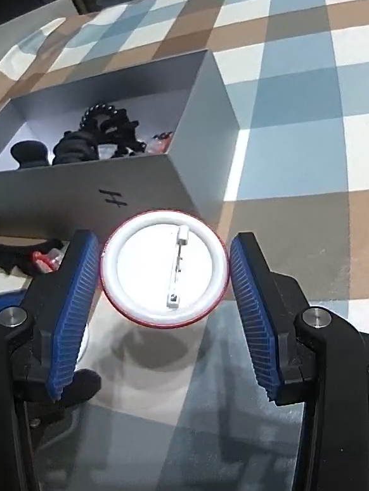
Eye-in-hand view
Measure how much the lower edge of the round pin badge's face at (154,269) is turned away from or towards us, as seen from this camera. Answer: 17 degrees towards us
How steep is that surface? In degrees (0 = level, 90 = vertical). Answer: 26 degrees
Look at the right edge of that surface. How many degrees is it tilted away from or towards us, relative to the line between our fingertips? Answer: 3 degrees towards us
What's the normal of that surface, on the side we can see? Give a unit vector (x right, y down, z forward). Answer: [-0.01, -0.35, -0.94]
